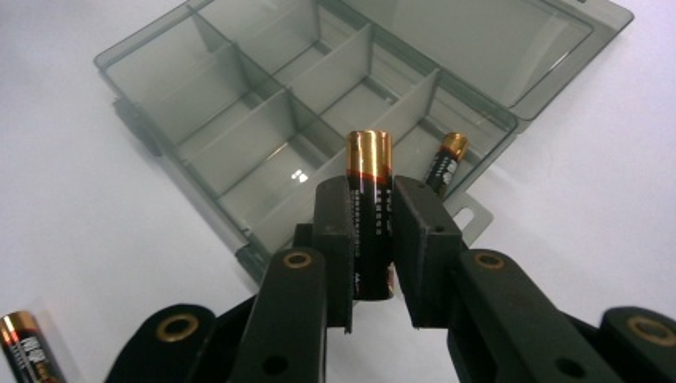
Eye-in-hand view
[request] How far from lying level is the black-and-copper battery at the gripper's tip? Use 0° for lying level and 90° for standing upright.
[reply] 14°
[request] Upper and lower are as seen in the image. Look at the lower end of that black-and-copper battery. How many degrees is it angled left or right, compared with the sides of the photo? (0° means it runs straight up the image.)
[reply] 1° right
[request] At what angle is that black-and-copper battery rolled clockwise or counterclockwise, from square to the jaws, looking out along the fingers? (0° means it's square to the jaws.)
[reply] 1° counterclockwise
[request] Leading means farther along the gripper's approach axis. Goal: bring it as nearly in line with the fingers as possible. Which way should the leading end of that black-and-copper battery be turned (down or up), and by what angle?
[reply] turn it 63° down
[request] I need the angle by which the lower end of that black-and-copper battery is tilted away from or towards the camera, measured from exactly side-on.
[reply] 6° towards
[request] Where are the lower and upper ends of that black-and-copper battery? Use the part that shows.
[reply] (x=373, y=299) and (x=369, y=130)
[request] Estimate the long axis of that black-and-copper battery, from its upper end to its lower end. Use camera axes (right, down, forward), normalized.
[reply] x=0.00, y=0.99, z=-0.16
